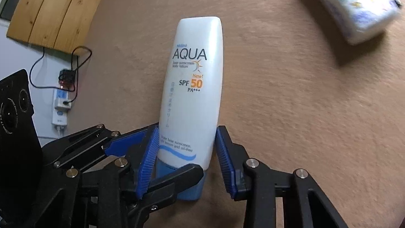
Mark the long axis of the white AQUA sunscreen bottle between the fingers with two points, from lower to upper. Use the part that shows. (179, 180) and (202, 14)
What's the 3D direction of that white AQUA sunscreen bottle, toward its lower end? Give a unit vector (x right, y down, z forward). [-0.13, 0.99, 0.05]
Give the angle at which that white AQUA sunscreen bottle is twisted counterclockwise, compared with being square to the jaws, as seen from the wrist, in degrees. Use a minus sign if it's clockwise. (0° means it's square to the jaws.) -8
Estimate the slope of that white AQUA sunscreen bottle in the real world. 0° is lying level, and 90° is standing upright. 1°.
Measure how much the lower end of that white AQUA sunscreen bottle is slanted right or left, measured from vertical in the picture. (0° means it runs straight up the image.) Left by 8°.
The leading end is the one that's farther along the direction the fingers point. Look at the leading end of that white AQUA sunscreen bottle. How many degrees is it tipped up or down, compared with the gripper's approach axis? Up by 69°.
